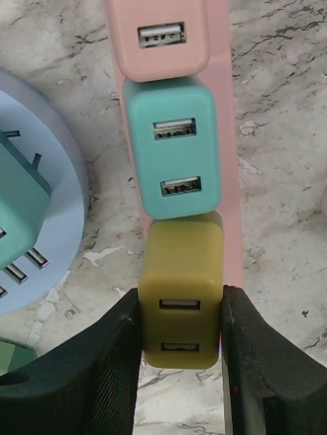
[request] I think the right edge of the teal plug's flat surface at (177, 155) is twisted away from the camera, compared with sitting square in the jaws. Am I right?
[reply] yes
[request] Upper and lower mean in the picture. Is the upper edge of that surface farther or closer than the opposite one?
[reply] closer
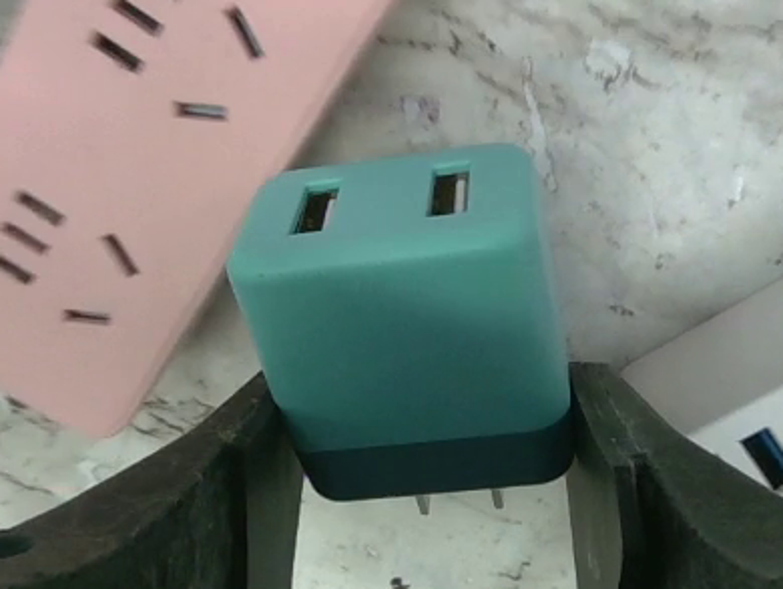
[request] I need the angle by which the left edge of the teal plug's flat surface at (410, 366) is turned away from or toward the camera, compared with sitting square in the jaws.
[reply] 1° away
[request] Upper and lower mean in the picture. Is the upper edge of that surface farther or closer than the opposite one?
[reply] closer
